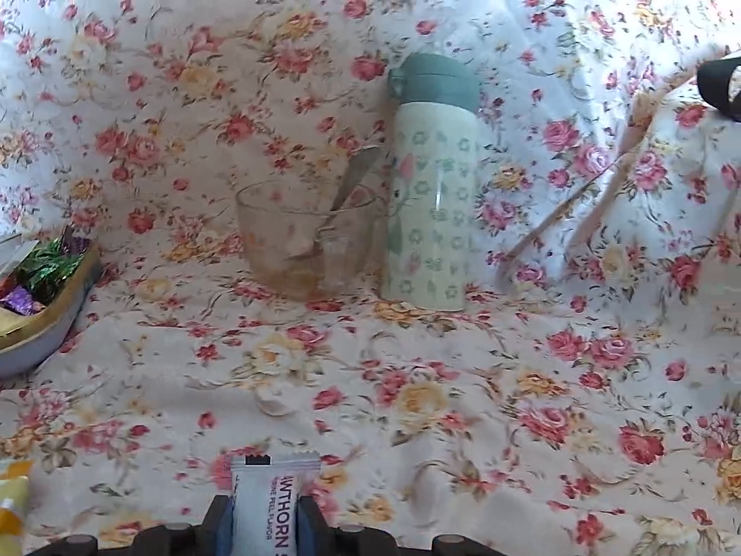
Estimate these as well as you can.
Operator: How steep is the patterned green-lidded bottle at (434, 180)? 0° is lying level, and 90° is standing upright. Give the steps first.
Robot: Ends: lower (424, 309); upper (434, 53)
Axis, upper to lower (right, down, forward): (-0.08, 0.99, 0.12)
Up: (0.07, -0.90, -0.44)
Result: 71 degrees
